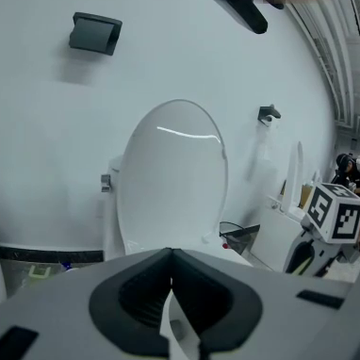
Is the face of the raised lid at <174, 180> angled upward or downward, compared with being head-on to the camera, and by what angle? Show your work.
Normal (right, down, forward): x=0.52, y=0.12, z=-0.85
Result: Down by 8 degrees

